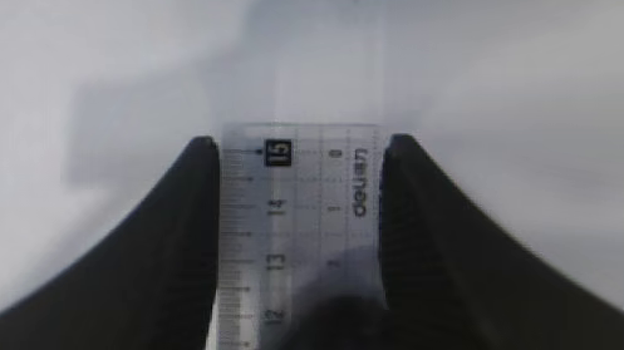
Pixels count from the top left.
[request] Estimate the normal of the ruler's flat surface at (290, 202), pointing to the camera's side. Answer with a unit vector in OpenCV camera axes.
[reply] (0.10, 0.14, -0.99)
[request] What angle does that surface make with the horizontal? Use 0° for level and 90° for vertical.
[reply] 7 degrees
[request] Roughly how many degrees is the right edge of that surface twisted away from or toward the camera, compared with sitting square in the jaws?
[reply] 3 degrees away
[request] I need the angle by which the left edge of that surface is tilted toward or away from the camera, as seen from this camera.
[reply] 4 degrees toward
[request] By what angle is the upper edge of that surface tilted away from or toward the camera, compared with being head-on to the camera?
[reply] 10 degrees toward
